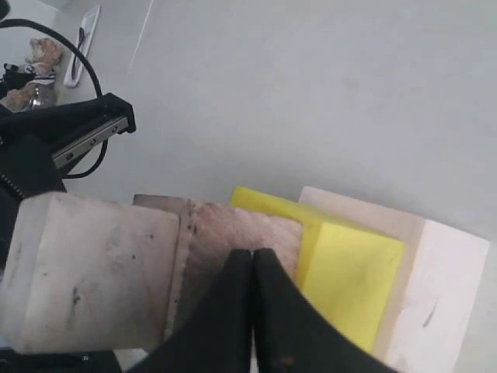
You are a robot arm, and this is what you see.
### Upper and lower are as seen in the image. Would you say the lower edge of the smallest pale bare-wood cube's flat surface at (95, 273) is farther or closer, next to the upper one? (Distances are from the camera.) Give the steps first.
Normal (right, down, forward): (0.56, 0.08, -0.82)
Result: farther

